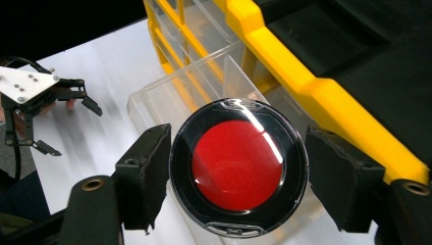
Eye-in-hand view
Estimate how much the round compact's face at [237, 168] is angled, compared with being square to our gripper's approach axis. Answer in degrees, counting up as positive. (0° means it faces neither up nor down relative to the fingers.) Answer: 33
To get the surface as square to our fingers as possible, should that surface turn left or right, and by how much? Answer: turn it right by 2°
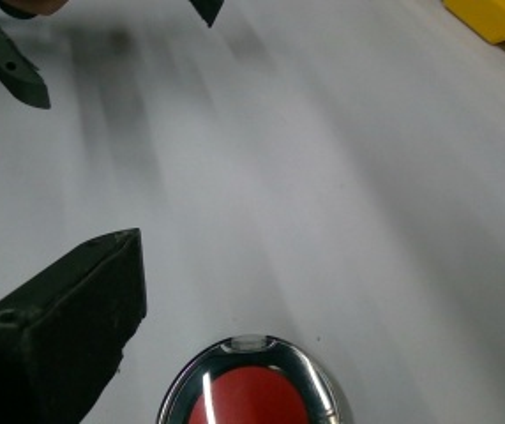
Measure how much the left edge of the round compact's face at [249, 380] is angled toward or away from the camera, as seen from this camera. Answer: away from the camera by 9°
